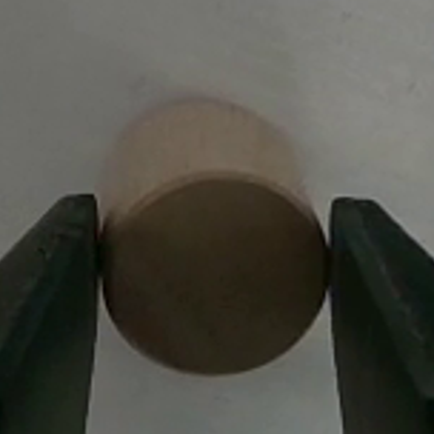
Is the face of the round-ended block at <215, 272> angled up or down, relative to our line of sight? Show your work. Normal (right, down, forward): (0.11, 0.47, -0.88)
Result: Down.
